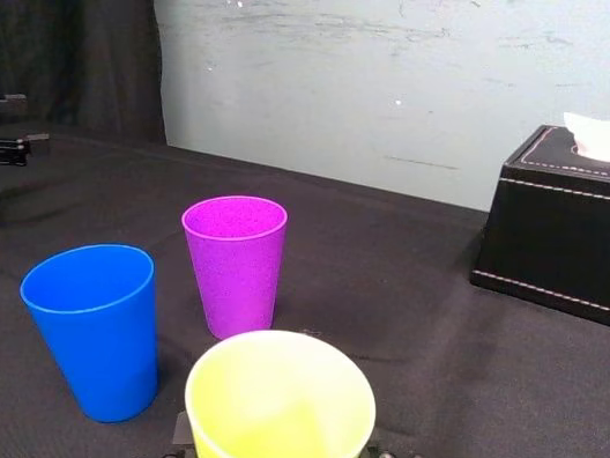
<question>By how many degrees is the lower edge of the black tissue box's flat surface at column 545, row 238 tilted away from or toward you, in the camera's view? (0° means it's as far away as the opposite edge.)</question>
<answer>Away from me by 23 degrees</answer>
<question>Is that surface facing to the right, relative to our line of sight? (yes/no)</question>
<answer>No</answer>
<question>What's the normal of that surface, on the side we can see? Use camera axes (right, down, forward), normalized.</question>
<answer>x=-0.54, y=0.38, z=-0.75</answer>
